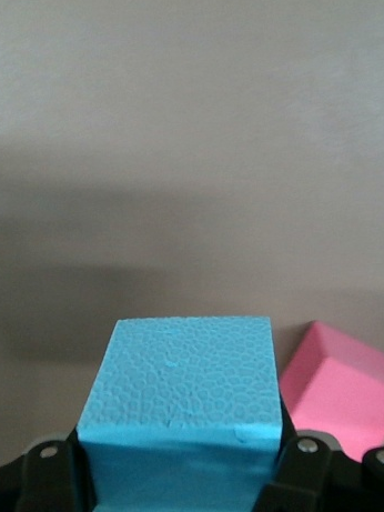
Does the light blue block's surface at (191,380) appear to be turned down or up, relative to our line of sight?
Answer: Up
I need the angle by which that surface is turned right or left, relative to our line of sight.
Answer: Left by 6°
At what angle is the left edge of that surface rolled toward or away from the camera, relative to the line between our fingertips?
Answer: Away by 1°
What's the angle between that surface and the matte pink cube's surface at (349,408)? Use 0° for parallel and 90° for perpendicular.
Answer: 80°
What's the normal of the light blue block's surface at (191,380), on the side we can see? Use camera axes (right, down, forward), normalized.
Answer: [-0.05, -0.92, -0.38]
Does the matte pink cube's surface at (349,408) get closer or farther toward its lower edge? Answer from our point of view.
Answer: Farther
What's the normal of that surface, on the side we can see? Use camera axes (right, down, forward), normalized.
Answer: [-0.14, 0.22, -0.97]
